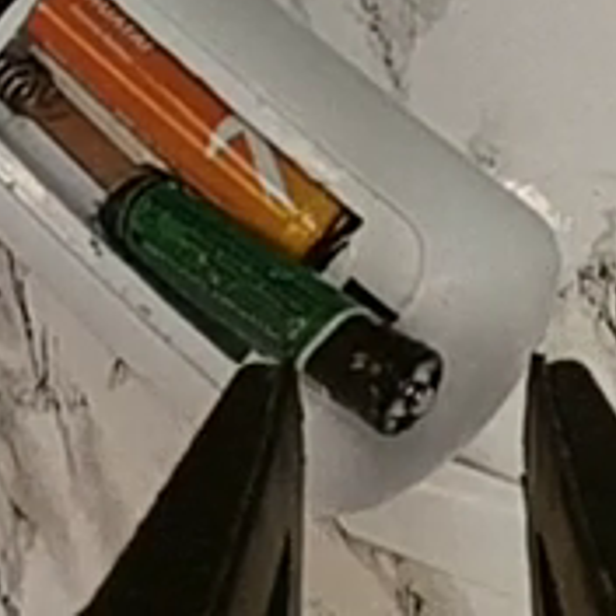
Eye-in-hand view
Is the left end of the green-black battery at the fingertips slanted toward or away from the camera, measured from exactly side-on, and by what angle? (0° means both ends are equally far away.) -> Away from the camera by 10°
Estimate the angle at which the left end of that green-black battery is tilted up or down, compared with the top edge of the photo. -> Up by 32°
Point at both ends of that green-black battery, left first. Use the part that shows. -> [107, 199] and [431, 403]
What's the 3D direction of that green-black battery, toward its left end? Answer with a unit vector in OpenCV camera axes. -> x=-0.84, y=-0.53, z=0.15
